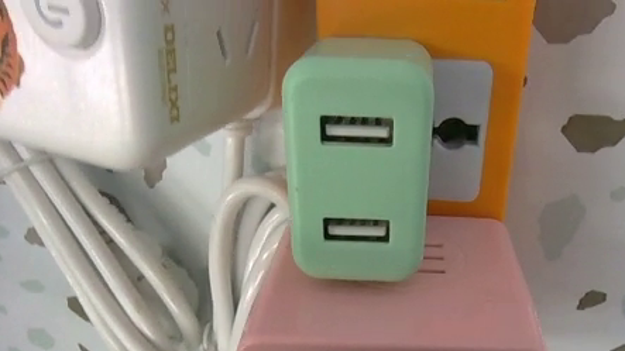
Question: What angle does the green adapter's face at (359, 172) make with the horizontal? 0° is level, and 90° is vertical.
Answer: 20 deg

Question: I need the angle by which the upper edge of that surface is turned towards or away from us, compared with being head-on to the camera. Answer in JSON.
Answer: {"direction": "towards", "degrees": 14}

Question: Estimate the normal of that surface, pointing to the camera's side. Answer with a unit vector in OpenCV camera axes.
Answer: (-0.10, 0.25, -0.96)

